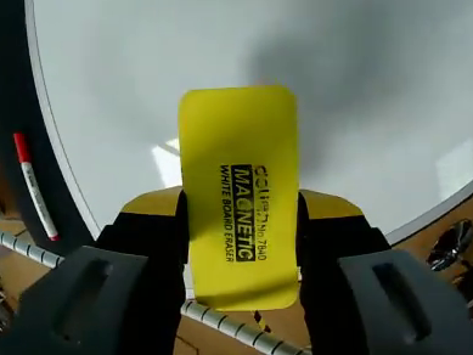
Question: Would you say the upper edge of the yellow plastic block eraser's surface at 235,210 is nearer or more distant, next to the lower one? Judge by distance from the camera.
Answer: nearer

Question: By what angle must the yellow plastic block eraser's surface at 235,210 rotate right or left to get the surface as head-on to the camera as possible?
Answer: turn it 1 deg right

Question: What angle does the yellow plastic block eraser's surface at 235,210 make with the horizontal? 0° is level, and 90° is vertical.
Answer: 13 deg

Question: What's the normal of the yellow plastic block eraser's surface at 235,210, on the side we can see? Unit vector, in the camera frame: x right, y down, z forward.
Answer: (-0.01, 0.17, -0.98)

